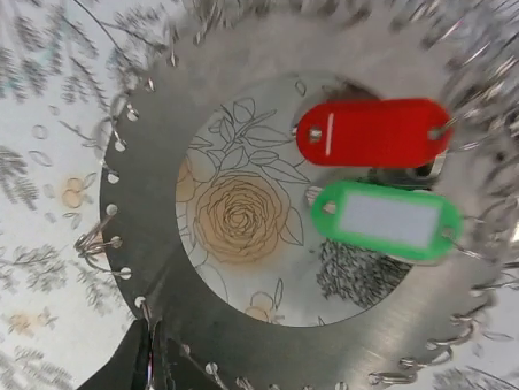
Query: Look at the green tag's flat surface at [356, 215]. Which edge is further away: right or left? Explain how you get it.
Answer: Normal (right, down, forward): [-0.44, 0.03, -0.90]
Result: Left.
